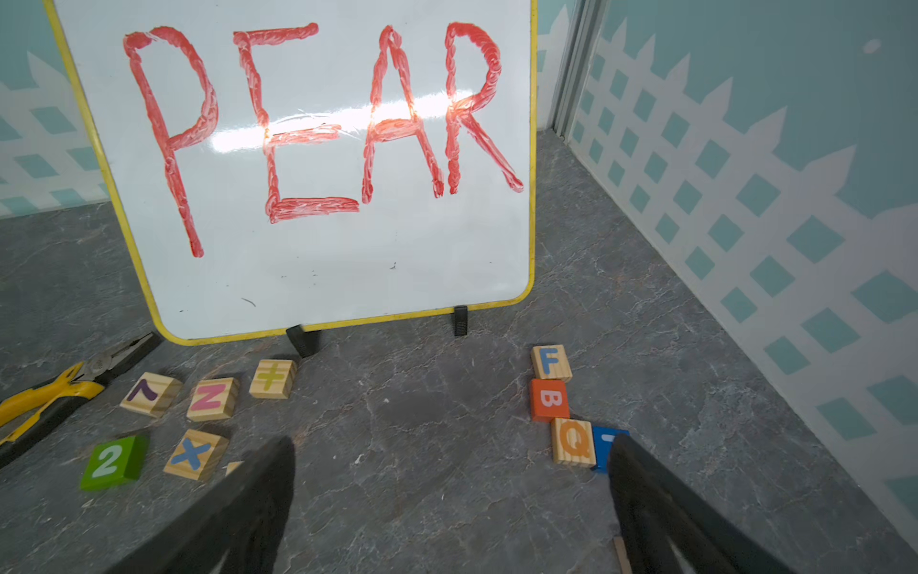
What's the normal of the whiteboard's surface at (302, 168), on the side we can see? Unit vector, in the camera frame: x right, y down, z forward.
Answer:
(0.16, 0.28, -0.95)
